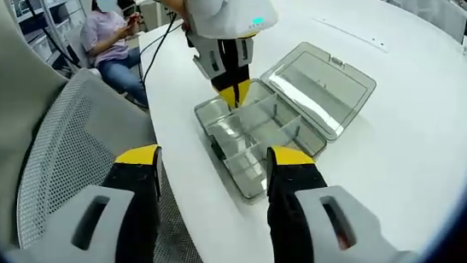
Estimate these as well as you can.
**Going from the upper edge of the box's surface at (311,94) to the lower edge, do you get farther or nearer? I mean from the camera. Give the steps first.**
Normal (right, down, forward): x=-0.39, y=-0.41, z=-0.83
Result: nearer

